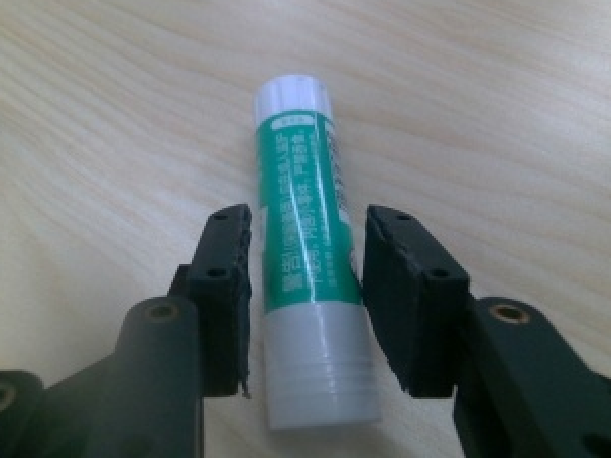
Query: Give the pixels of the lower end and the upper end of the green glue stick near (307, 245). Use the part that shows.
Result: (327, 425) and (288, 75)
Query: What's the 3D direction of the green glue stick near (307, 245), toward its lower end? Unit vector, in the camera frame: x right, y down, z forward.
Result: x=0.10, y=0.90, z=-0.43
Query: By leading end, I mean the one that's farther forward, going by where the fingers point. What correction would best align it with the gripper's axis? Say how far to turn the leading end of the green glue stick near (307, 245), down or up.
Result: turn it 44 degrees down
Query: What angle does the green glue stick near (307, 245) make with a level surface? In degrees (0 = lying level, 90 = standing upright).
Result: 1 degree
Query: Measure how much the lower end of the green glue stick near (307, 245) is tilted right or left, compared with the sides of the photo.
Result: 6 degrees right
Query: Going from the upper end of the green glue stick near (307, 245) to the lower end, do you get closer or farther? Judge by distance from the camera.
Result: closer
